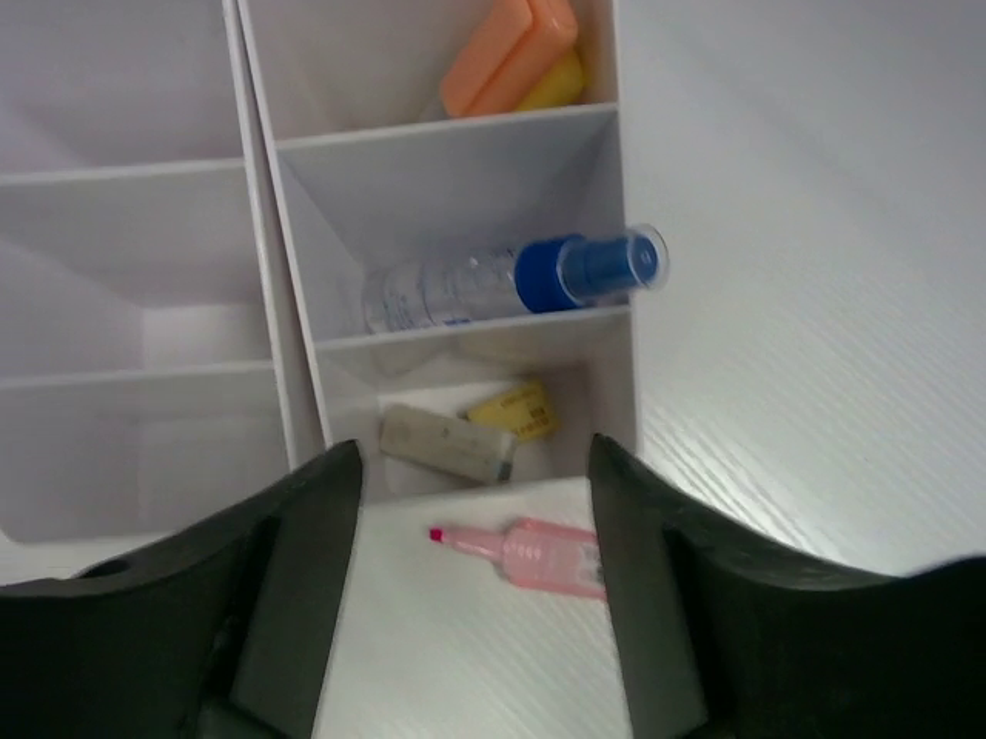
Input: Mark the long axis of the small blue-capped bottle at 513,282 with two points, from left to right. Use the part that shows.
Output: 363,305 and 667,259
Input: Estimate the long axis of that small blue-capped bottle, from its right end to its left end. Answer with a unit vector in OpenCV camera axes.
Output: (-0.70, 0.01, 0.72)
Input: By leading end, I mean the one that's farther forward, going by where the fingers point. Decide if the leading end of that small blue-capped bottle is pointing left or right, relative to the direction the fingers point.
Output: left
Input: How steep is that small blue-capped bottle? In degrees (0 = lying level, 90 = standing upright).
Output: 45 degrees
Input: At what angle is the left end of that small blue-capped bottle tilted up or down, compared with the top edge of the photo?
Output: 9 degrees down
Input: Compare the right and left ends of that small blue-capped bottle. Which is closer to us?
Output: the right end
